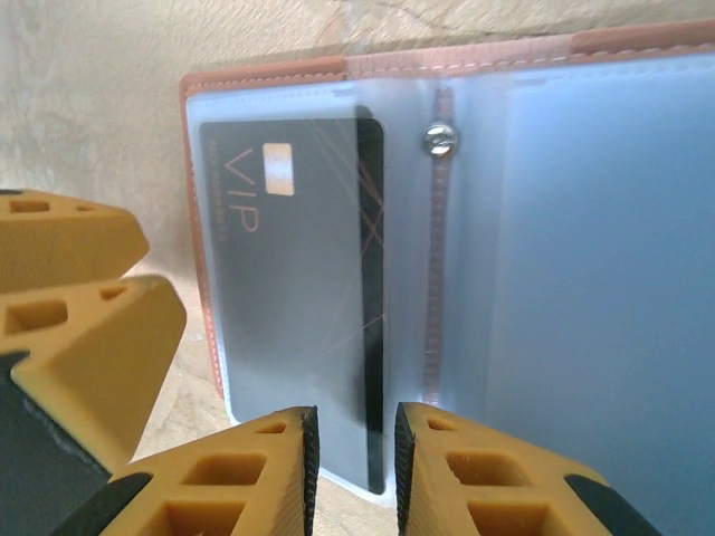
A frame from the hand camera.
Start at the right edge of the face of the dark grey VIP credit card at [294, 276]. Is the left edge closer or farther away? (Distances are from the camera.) farther away
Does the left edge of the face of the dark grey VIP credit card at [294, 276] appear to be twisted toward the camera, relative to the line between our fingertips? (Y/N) N
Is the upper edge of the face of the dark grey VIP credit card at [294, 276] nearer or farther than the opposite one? nearer
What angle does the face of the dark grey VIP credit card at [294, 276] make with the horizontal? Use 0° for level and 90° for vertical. 1°
